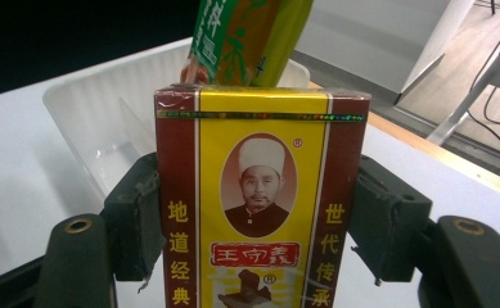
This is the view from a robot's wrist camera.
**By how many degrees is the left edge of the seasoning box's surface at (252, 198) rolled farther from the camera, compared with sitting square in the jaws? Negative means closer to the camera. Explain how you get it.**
Normal (right, down, forward): x=0.08, y=0.28, z=-0.96
Line between the fingertips: x=1.00, y=0.01, z=0.09
Result: 0

